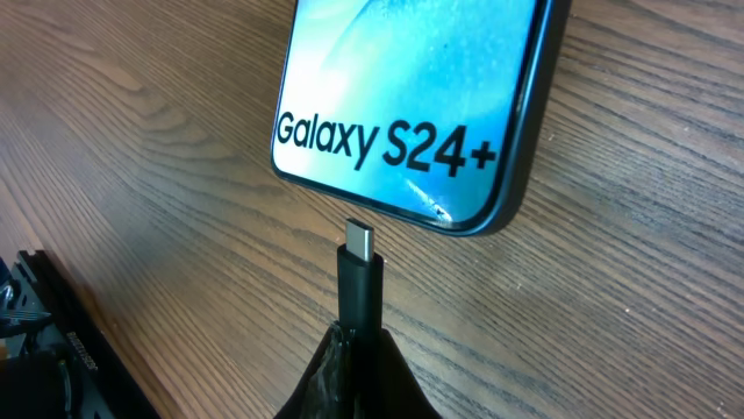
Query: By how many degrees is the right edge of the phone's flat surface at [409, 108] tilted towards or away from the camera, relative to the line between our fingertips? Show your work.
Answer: Normal (right, down, forward): [-0.69, -0.06, -0.72]
Line between the fingertips: [1.00, 0.01, 0.00]
Result: Towards by 44 deg
